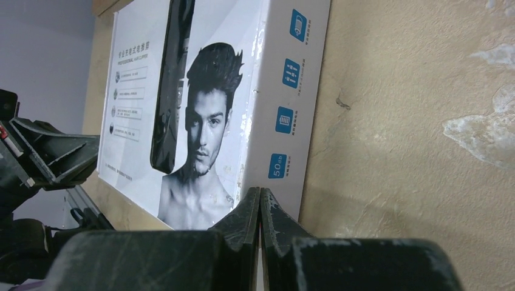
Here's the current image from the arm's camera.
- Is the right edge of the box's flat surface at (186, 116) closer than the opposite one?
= yes
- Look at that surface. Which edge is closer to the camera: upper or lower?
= lower
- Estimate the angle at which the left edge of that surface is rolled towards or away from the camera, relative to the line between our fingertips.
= away by 43 deg
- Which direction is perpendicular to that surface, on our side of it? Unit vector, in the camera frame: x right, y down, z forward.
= x=-0.69, y=-0.09, z=-0.72
